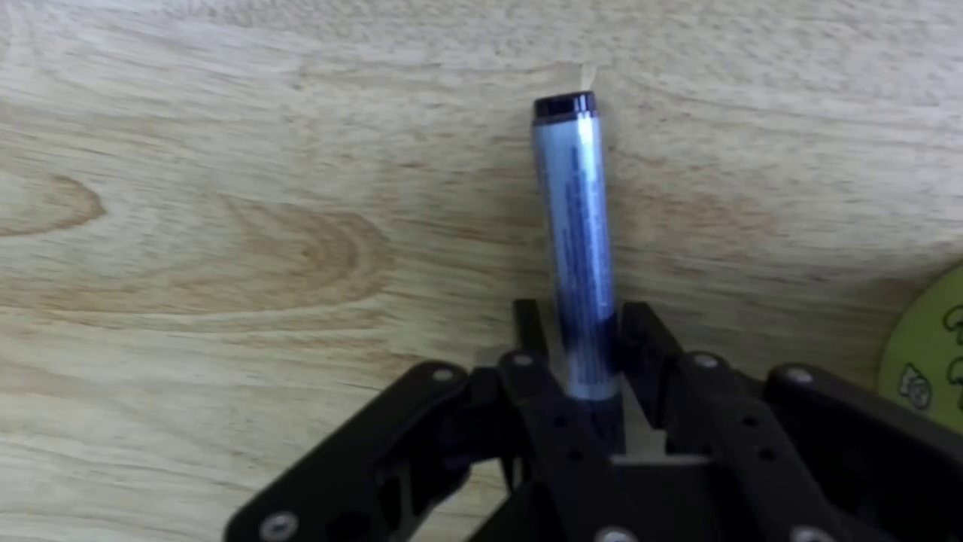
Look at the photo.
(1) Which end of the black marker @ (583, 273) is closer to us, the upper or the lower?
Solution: the upper end
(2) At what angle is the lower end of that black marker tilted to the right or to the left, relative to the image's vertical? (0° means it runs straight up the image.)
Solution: 5° to the right
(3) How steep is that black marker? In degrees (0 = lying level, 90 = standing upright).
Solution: 2°
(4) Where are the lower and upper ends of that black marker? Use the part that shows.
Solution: (599, 453) and (566, 94)
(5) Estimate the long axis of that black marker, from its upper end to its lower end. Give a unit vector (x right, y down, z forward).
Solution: (0.14, 0.95, 0.29)
